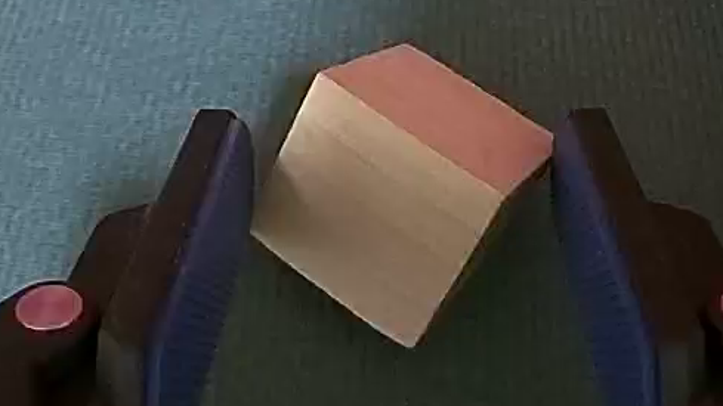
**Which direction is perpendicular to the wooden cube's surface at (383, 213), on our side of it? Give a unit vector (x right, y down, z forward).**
x=-0.46, y=0.29, z=-0.84

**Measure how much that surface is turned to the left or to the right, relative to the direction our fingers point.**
26° to the left

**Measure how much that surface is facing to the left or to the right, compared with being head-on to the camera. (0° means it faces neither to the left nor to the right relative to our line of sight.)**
27° to the left

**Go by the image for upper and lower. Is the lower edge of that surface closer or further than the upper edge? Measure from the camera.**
Further

